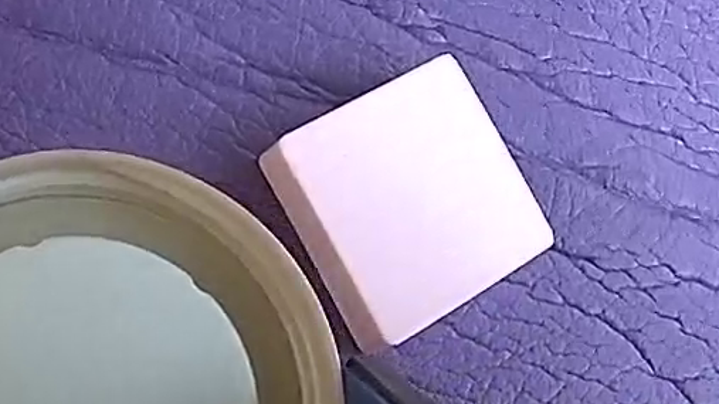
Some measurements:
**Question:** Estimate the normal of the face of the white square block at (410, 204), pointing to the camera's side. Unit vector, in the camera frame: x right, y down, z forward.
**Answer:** (0.41, -0.22, -0.88)

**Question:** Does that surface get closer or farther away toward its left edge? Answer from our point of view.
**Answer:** Closer.

